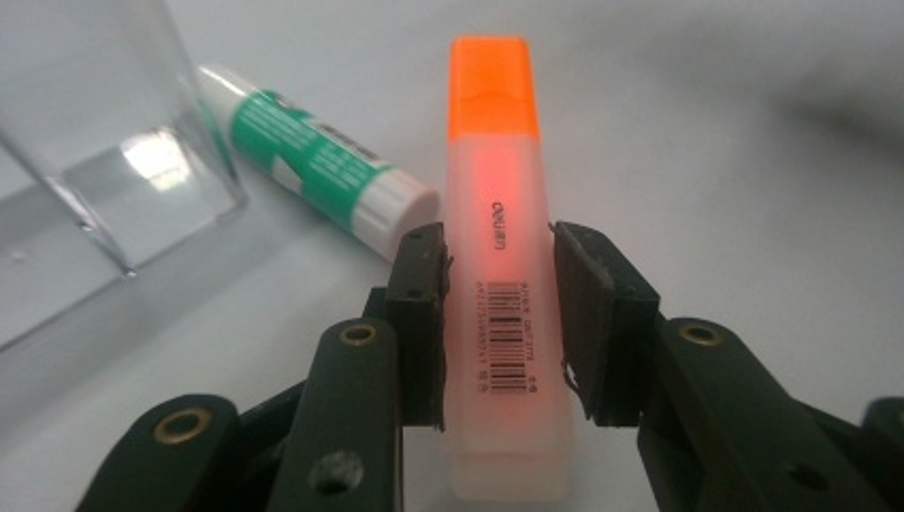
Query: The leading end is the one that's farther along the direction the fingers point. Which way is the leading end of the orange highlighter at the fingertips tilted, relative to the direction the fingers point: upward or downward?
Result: Up
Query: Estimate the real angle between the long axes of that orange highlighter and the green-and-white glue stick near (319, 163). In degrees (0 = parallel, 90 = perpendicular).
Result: 51°
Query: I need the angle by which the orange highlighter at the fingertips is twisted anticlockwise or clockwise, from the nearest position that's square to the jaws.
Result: Anticlockwise by 1°
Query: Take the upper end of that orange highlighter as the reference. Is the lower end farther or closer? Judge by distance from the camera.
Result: Closer
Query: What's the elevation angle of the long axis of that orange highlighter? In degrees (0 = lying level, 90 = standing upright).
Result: 10°
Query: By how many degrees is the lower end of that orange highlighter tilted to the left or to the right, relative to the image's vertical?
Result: Right by 3°
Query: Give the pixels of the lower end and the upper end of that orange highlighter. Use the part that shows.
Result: (514, 500) and (486, 34)
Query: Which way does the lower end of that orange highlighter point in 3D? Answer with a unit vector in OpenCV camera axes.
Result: (0.01, 0.90, -0.44)
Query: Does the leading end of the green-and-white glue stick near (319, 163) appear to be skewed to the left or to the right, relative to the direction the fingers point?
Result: Left
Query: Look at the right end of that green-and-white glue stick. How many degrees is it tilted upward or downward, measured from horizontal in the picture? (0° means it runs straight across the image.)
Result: Down by 35°
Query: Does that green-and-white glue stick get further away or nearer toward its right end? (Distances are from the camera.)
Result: Nearer
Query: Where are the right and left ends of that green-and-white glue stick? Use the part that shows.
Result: (422, 235) and (196, 78)
